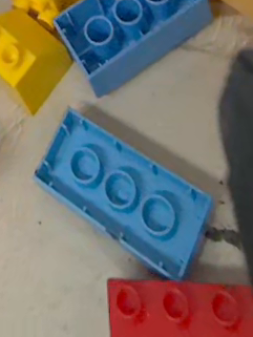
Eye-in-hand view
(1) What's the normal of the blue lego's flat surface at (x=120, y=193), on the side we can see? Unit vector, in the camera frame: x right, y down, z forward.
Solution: (-0.20, -0.30, -0.93)
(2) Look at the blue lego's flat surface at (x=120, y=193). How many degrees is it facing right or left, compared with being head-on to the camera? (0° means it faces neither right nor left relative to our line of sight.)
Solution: 12° left.
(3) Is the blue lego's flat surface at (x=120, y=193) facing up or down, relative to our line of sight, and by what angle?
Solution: 17° up.
